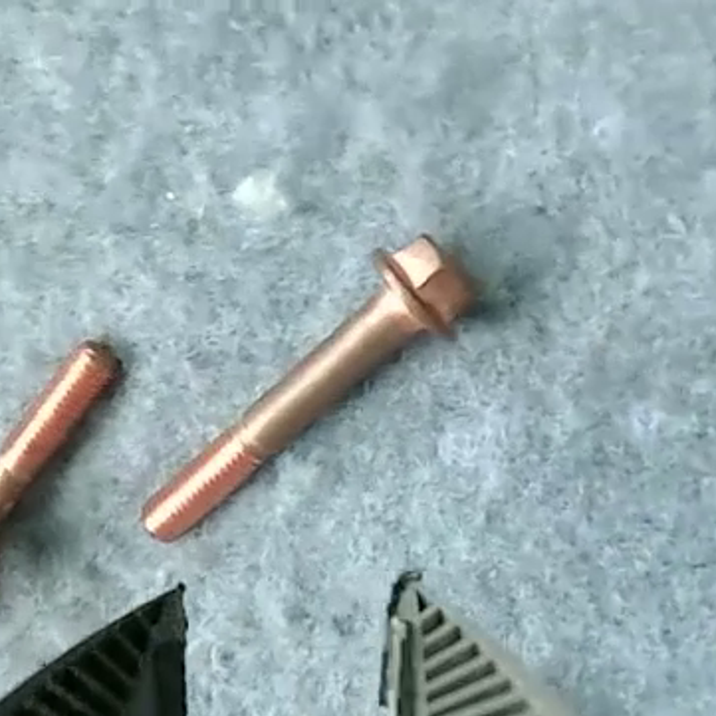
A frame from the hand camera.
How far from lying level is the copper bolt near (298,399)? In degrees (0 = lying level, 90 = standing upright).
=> 5°
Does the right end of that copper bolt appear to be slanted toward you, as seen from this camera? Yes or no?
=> yes
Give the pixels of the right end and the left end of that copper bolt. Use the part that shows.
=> (456,259) and (149,532)
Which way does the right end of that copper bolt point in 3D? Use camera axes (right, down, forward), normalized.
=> [0.74, -0.65, -0.20]
